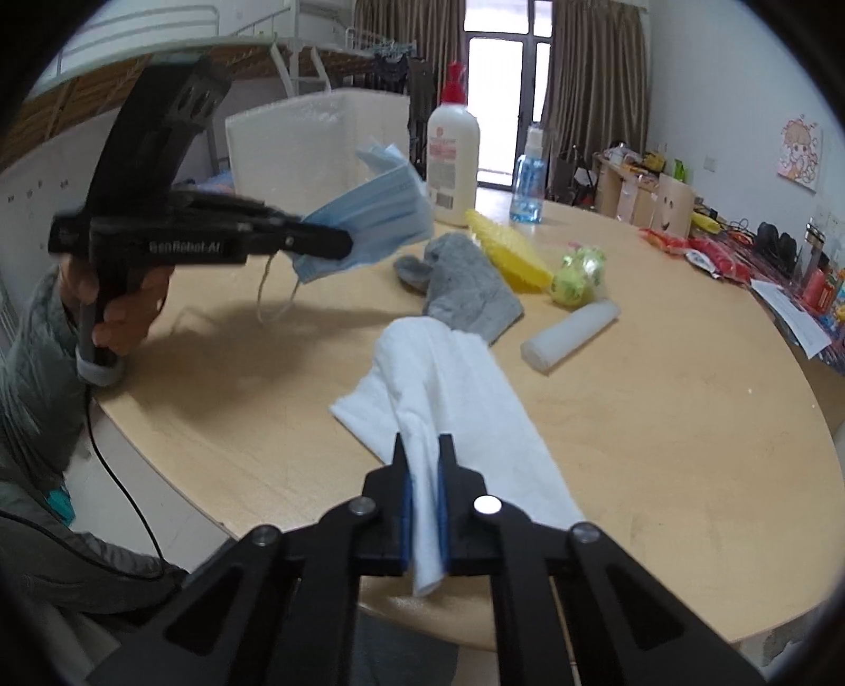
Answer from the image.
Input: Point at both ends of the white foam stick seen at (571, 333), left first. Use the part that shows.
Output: (526, 364) and (614, 301)
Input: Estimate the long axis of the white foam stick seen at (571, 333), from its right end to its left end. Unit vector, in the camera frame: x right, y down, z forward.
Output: x=-0.82, y=0.40, z=-0.42
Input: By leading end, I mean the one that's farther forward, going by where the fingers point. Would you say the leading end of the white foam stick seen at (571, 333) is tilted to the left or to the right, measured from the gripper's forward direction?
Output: Right
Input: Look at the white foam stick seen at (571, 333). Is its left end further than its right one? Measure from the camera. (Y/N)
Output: N
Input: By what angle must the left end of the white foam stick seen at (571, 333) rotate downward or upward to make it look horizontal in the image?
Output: Turn it 35° up
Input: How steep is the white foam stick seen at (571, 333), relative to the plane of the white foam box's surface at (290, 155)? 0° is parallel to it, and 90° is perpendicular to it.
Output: 52°
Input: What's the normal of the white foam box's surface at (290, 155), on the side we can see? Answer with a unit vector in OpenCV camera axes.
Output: x=-0.29, y=0.62, z=-0.73
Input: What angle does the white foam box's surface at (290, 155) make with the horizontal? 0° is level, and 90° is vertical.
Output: 90°
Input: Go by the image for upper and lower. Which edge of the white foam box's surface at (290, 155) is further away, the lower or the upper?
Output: Lower
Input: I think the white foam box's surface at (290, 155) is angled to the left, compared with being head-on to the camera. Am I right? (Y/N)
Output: Y
